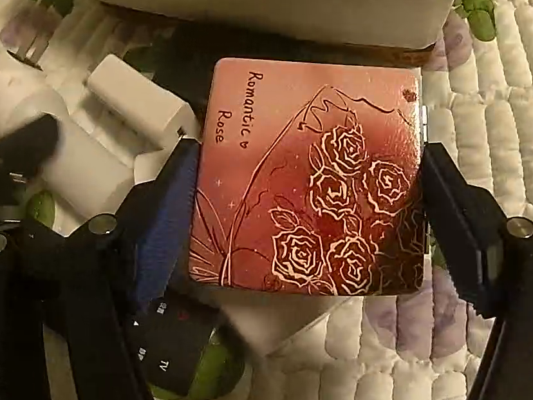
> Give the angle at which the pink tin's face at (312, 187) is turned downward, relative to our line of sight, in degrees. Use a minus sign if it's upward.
-9
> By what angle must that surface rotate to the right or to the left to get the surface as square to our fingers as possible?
Turn it left by 2°.
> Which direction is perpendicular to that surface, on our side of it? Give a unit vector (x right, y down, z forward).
(-0.08, -0.12, -0.99)
